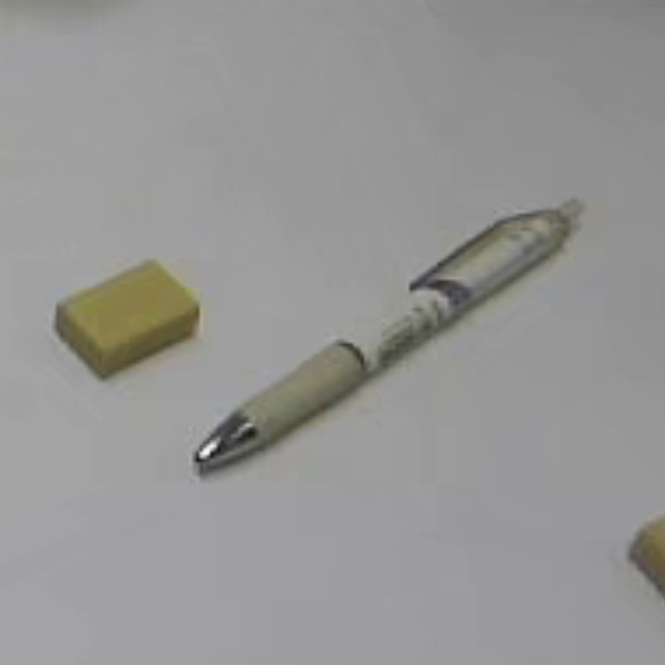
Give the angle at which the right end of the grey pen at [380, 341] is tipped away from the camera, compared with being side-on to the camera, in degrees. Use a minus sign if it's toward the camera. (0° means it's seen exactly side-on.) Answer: 40
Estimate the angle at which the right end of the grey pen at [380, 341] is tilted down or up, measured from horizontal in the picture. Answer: up by 35 degrees
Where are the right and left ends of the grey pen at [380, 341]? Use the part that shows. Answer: [577, 203] and [197, 470]
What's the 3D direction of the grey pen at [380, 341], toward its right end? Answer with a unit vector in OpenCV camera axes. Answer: [0.63, -0.46, 0.62]
